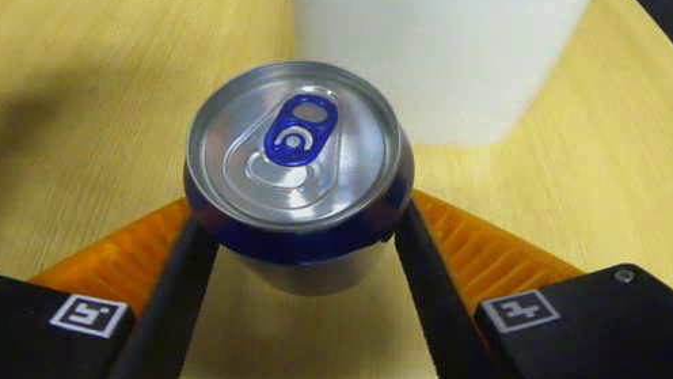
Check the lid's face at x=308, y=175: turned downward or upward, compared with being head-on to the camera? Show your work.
Normal (right, down, forward): (0.01, -0.11, -0.99)
Result: Up
